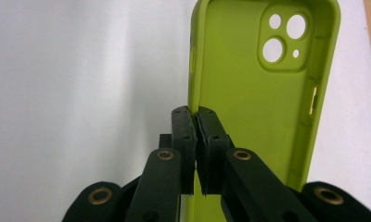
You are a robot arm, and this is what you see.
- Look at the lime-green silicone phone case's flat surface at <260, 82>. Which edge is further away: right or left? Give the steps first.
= Normal (right, down, forward): [0.12, 0.26, -0.96]
Result: Right
